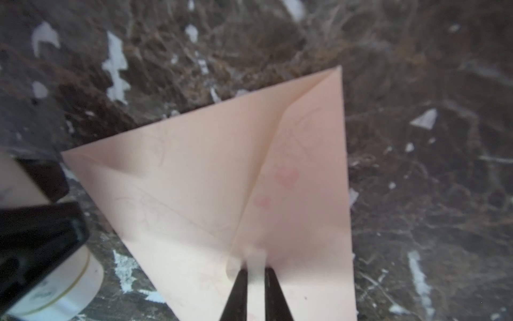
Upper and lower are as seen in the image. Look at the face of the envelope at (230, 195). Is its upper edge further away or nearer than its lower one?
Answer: nearer
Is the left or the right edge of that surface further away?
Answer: left
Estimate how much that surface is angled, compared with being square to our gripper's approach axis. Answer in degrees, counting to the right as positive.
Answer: -6
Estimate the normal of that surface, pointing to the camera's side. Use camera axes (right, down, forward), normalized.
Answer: (-0.09, 0.42, -0.90)
